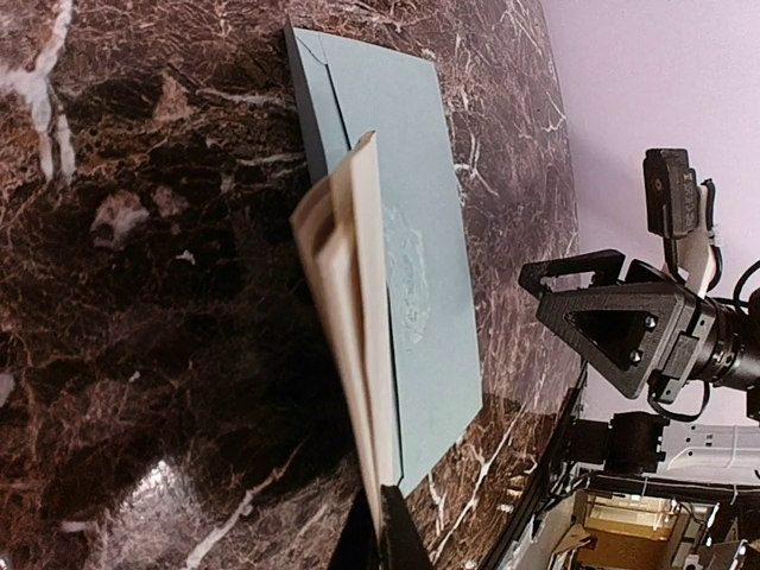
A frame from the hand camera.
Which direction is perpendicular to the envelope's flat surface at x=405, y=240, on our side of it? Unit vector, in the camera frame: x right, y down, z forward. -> x=0.80, y=0.01, z=-0.60
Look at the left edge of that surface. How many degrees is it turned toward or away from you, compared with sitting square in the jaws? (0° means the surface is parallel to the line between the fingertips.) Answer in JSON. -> {"direction": "toward", "degrees": 52}
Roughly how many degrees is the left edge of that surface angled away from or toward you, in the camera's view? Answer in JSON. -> {"direction": "toward", "degrees": 57}
